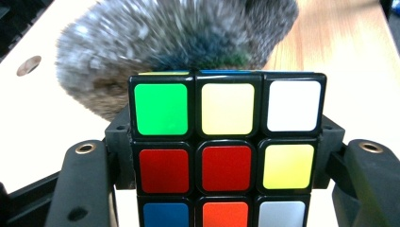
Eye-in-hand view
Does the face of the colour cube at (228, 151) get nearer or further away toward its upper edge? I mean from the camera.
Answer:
nearer
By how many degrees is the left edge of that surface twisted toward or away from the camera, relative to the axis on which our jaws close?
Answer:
0 deg
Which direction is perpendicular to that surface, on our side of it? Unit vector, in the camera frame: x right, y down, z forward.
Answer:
[0.00, 0.19, -0.98]
